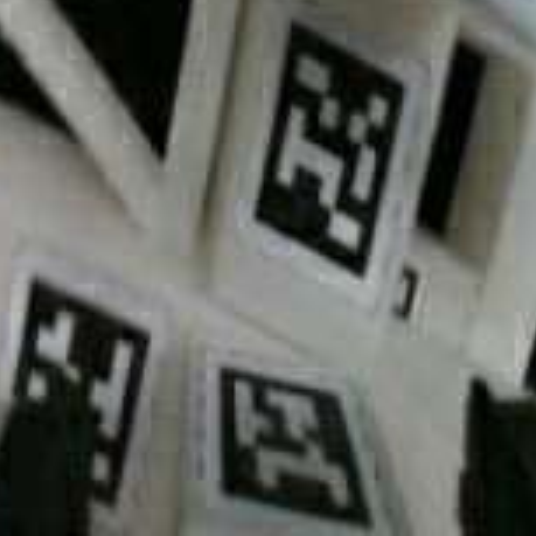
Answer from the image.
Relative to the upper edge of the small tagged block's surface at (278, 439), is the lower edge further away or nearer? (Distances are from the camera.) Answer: nearer
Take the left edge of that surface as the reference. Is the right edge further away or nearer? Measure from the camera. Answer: further away
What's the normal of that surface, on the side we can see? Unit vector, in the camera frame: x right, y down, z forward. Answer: x=0.18, y=-0.92, z=-0.34
